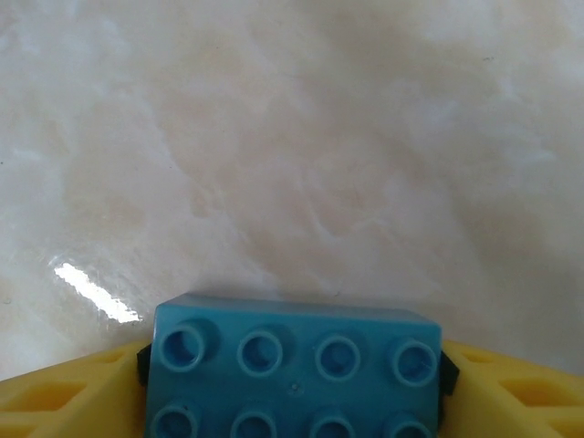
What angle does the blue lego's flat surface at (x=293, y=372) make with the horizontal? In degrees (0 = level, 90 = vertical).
2°
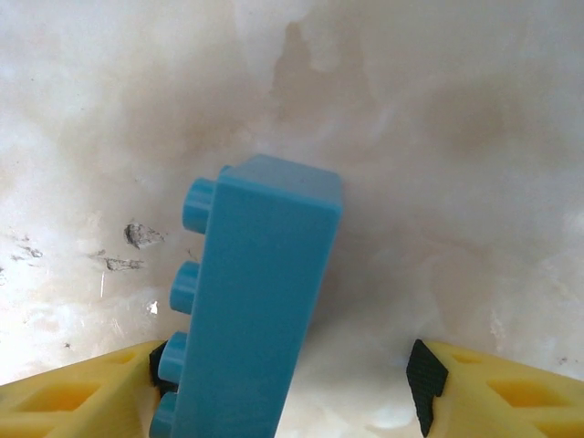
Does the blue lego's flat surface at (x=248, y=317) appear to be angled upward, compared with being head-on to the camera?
no
